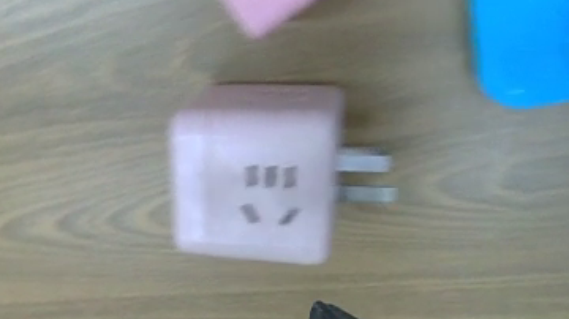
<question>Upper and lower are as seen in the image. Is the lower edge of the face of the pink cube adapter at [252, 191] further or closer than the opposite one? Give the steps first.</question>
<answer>Normal (right, down, forward): x=-0.14, y=0.29, z=-0.95
Result: Further.</answer>
